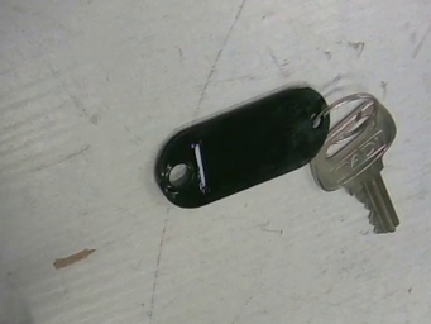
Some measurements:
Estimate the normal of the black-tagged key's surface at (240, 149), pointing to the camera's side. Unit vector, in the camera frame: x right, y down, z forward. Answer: x=0.44, y=0.27, z=-0.86
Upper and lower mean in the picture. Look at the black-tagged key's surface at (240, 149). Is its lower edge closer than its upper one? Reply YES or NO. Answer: NO
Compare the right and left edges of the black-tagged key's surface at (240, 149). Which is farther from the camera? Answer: right
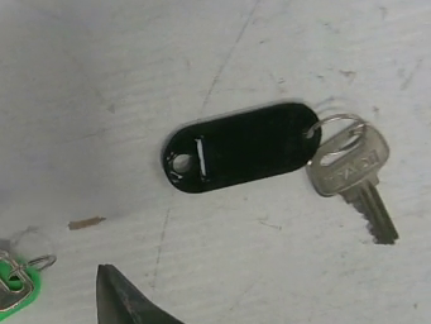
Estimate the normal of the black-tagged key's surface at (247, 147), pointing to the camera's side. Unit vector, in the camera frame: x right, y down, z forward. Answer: x=0.29, y=0.29, z=-0.91
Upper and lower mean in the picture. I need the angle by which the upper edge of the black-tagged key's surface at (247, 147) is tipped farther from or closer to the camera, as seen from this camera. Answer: 16 degrees closer
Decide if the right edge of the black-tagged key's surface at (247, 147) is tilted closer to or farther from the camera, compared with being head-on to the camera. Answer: farther
